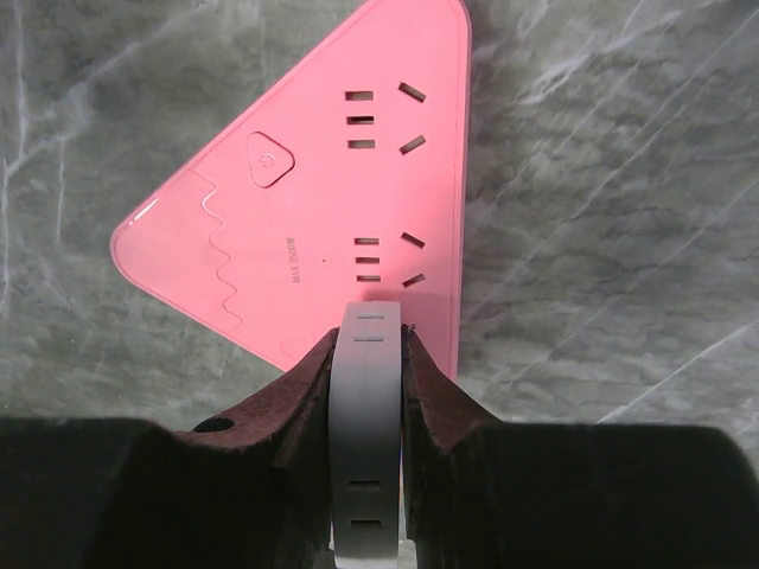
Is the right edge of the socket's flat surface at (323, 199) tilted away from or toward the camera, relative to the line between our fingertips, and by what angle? 6° toward the camera
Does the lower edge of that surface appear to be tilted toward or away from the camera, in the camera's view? away from the camera
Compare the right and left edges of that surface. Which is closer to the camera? the right edge
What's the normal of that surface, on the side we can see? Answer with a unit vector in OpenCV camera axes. (-0.13, 0.44, -0.89)
